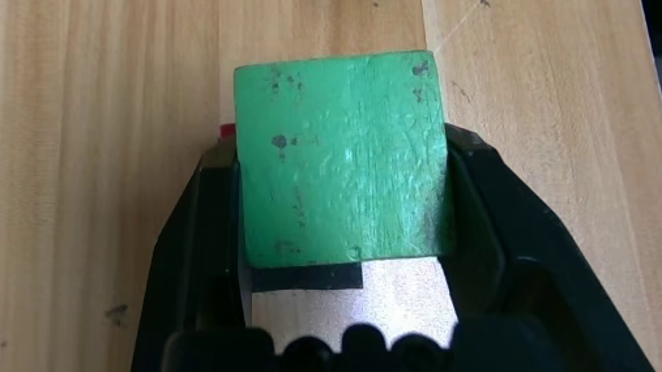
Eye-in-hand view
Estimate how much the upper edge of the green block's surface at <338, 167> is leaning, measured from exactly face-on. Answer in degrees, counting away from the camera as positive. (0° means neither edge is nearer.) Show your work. Normal (right, down, forward): x=0.02, y=-0.04, z=-1.00
Result: 4
